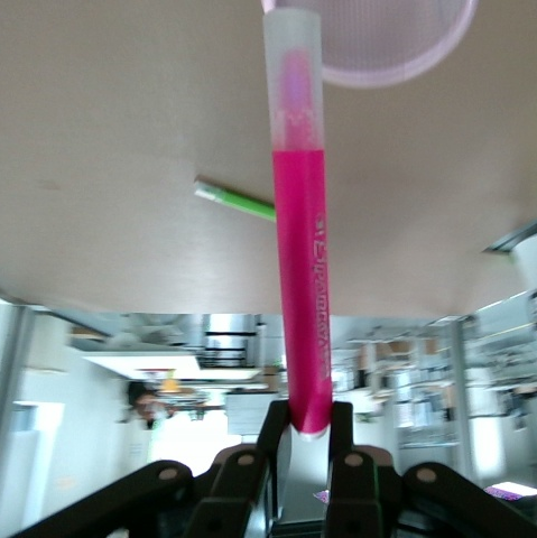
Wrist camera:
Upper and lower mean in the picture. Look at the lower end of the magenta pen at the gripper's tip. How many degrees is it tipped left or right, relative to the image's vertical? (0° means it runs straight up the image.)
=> Right by 3°.
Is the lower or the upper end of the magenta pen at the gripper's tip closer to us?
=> Upper.
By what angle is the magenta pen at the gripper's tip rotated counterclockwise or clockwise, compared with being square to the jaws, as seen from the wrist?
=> Counterclockwise by 1°.
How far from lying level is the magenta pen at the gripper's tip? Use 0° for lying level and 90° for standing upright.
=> 53°.
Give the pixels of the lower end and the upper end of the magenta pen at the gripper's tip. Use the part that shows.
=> (312,437) and (289,8)
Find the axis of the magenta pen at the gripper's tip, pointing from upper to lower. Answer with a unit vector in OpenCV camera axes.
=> x=0.08, y=0.95, z=0.32
